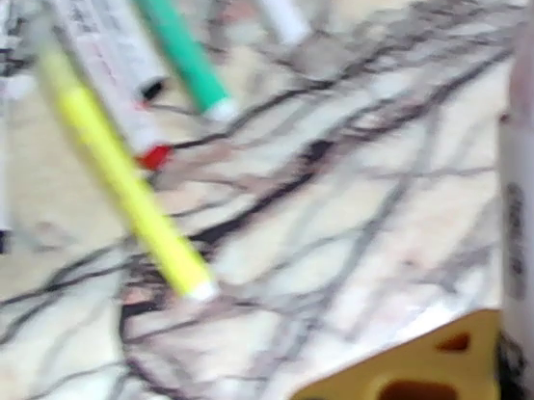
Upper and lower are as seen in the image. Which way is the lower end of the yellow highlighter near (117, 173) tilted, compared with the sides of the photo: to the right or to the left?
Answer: Right.
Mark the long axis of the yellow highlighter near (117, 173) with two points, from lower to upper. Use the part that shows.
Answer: (207, 300) and (42, 37)
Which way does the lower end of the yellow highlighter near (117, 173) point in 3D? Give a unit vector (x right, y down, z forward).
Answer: [0.61, 0.79, 0.01]
